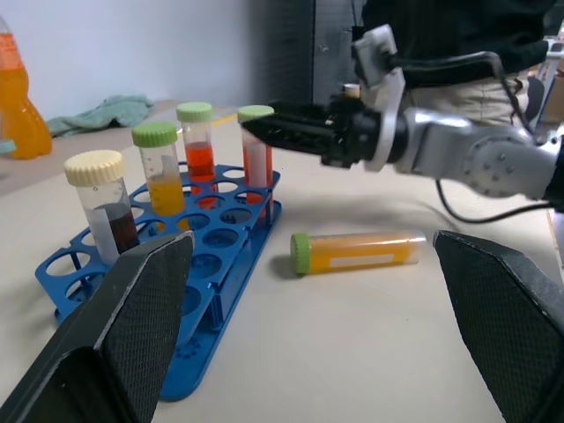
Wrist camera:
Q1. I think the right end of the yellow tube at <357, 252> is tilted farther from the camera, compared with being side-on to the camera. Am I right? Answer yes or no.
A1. Yes.

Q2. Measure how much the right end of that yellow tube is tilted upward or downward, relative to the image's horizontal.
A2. 4 degrees up.

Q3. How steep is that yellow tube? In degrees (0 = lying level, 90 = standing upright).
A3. 2 degrees.

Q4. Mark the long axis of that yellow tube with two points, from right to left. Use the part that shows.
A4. <426, 247> and <291, 257>

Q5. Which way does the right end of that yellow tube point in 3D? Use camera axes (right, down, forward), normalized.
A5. x=0.99, y=-0.06, z=0.10

